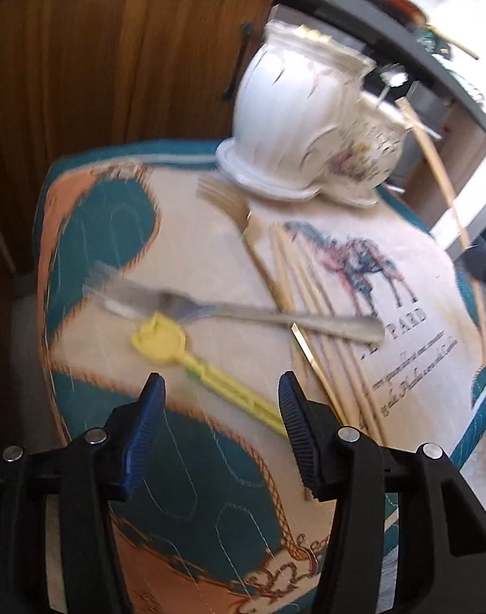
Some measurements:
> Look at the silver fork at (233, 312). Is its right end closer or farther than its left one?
farther
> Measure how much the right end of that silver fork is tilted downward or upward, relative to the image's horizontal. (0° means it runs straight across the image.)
7 deg down
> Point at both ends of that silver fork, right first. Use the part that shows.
(385, 331) and (82, 293)
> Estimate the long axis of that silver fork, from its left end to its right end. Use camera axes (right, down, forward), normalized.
[0.95, 0.12, 0.28]
